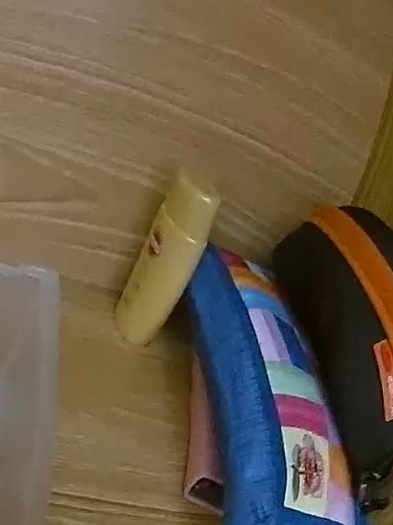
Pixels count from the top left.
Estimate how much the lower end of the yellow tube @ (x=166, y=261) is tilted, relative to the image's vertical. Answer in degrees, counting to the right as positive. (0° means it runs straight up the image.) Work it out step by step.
Ends: lower (x=126, y=341); upper (x=200, y=178)
Result: -25
